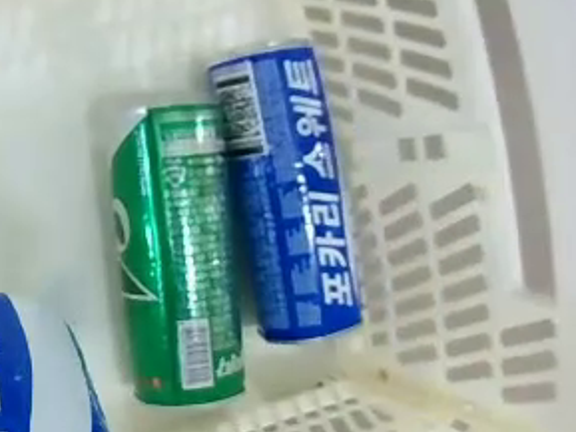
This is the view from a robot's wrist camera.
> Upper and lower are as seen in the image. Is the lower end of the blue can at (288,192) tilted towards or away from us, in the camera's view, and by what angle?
away by 4 deg
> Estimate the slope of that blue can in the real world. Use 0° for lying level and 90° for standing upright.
2 deg
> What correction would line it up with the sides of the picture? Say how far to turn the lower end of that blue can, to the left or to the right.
turn it left by 11 deg
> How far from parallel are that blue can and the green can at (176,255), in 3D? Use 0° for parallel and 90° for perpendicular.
6 deg
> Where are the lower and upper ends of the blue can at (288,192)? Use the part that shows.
(311,339) and (257,47)
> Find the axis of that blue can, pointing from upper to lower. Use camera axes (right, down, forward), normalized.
(0.17, 0.98, 0.10)
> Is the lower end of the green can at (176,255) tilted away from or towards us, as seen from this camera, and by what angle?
away by 7 deg
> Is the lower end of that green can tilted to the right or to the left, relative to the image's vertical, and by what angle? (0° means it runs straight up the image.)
right by 5 deg
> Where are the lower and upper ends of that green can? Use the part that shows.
(187,404) and (159,107)
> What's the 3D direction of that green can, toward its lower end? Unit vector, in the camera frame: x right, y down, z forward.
(0.08, 0.99, 0.08)
